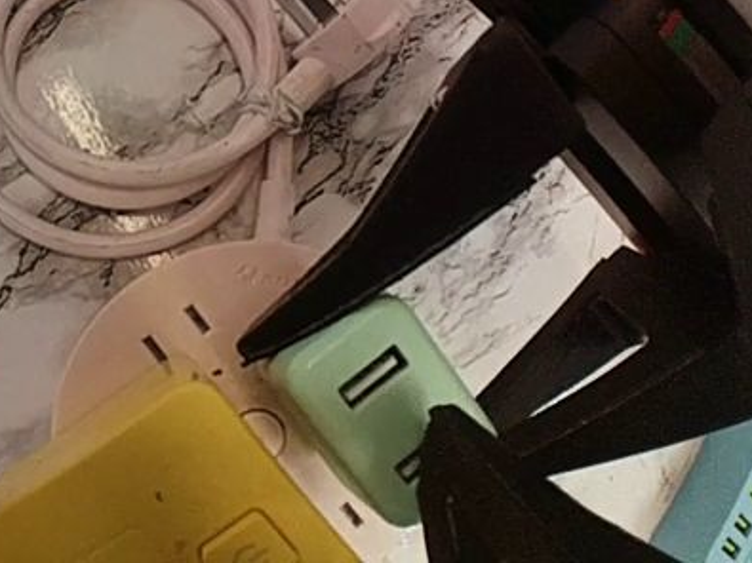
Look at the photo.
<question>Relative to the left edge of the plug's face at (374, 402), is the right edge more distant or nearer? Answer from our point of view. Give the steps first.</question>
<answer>Normal (right, down, forward): x=0.29, y=-0.04, z=-0.96
Result: more distant</answer>
